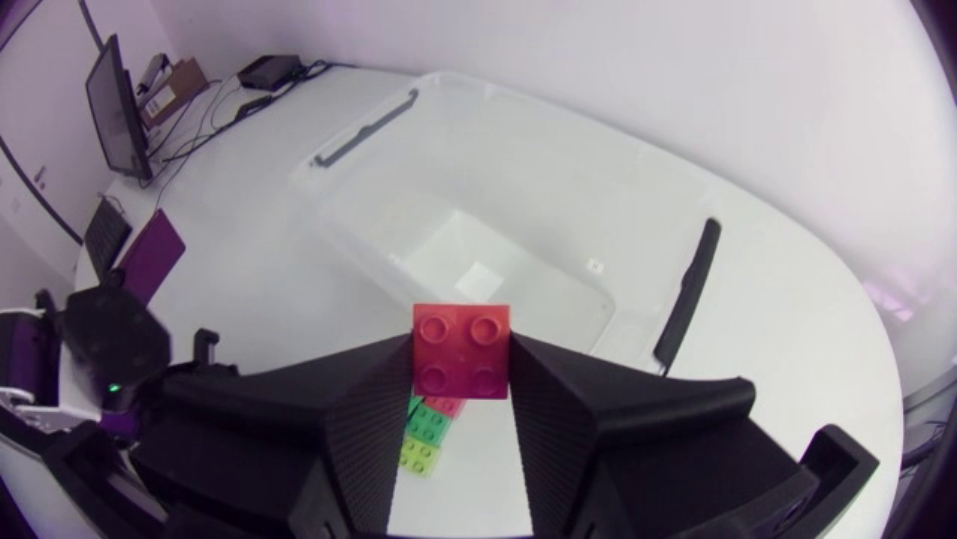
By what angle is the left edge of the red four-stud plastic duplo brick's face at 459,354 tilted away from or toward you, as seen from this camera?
3° away from me.
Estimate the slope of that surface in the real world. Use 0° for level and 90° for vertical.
26°.
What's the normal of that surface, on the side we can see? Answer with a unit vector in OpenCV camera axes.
(0.00, -0.08, -1.00)
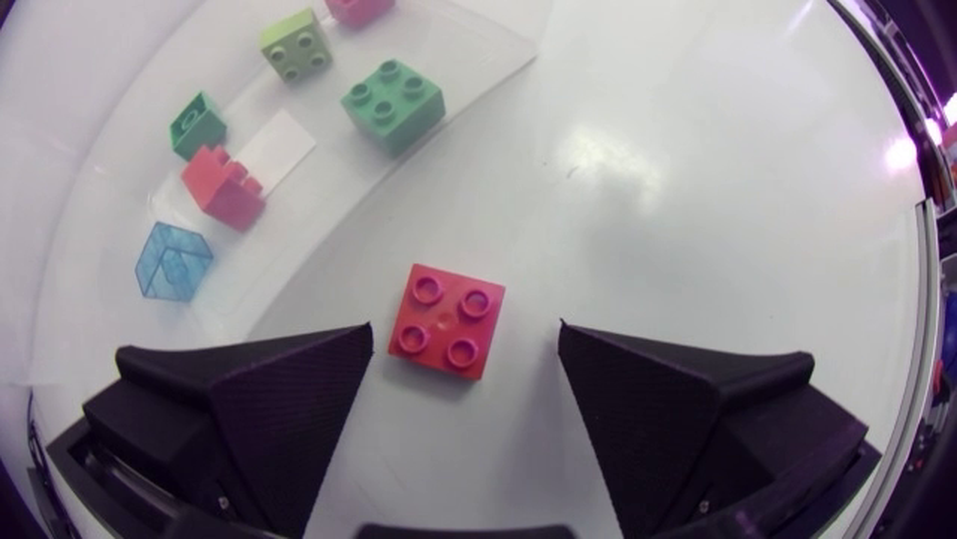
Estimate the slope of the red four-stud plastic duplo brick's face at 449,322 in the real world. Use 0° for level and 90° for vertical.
1°.
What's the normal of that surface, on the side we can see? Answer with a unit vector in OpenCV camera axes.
(-0.03, -0.16, -0.99)
